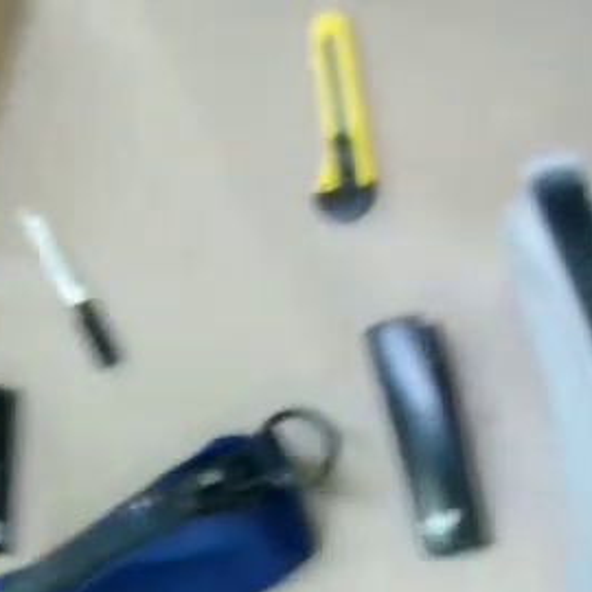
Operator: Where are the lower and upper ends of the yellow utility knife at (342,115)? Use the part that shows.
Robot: (350,220) and (329,11)
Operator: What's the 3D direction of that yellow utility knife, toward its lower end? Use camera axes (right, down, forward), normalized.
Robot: (0.00, 0.94, -0.35)
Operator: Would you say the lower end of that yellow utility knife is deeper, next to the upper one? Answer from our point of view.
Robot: no
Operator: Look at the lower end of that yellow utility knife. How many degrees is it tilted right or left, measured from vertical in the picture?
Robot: 6 degrees right
